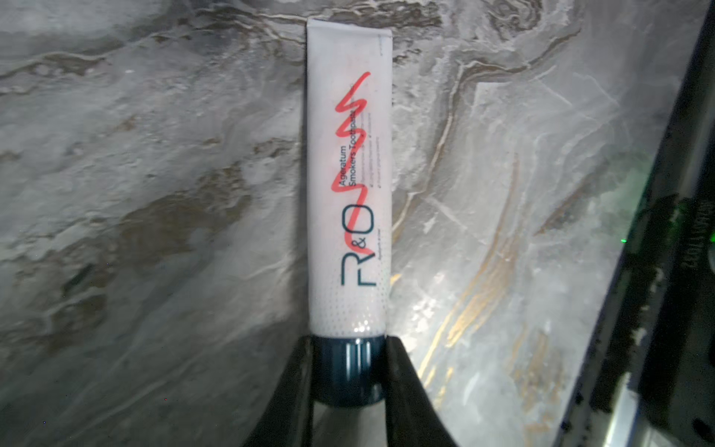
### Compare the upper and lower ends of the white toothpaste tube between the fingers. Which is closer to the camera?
lower

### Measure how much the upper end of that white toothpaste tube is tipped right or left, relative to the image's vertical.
0°

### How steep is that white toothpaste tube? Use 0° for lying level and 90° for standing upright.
3°

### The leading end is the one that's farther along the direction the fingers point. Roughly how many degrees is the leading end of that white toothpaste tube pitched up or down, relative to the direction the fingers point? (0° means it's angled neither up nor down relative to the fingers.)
up by 47°

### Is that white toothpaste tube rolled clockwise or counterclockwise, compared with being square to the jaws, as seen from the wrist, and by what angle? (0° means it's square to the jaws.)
0°

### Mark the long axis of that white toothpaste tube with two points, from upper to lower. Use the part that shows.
<348, 20> and <348, 406>

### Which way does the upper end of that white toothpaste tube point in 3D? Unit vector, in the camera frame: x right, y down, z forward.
x=-0.01, y=-0.97, z=0.25

